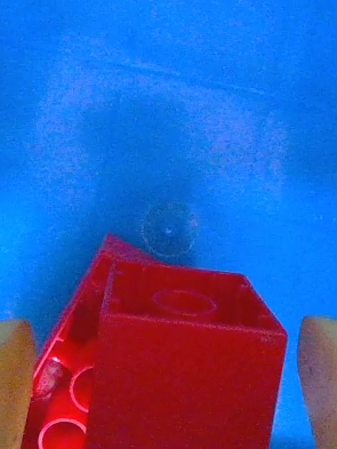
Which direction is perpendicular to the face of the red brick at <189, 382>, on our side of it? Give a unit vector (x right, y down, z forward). (0.05, 0.15, -0.99)
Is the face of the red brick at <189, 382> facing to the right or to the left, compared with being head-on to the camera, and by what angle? To the right by 6 degrees.
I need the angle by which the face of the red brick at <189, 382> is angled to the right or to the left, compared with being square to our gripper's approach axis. To the right by 3 degrees.
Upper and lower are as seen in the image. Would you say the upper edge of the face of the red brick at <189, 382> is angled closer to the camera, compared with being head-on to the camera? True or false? True.
